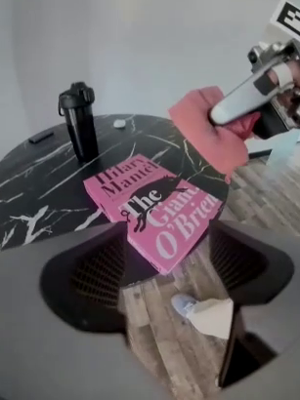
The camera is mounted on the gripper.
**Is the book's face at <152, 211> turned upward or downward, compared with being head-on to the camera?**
Up.

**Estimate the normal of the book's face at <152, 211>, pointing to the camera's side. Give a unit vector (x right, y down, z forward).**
x=-0.03, y=-0.64, z=-0.77

